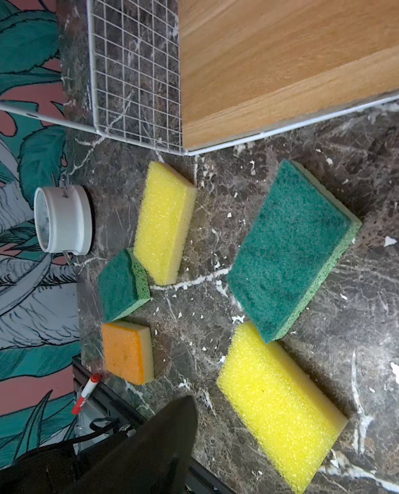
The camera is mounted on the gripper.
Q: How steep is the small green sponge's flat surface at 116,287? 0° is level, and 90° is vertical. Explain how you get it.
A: Normal (right, down, forward): [-0.84, 0.05, -0.54]
Up: [-0.84, 0.05, -0.53]
Result: 0°.
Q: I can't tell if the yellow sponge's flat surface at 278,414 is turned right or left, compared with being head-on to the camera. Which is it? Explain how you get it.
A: Normal (right, down, forward): [-0.85, 0.05, -0.53]
Result: Left.
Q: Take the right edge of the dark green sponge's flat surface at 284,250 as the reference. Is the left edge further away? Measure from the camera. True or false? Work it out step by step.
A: Normal (right, down, forward): [-0.84, 0.05, -0.53]
Result: True.
